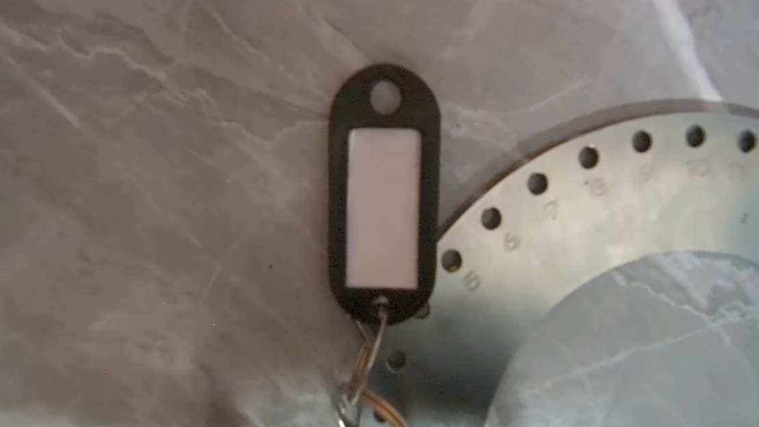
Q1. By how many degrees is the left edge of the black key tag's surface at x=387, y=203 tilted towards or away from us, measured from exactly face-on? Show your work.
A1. Normal (right, down, forward): (0.02, 0.15, -0.99)
Result: Towards us by 2°

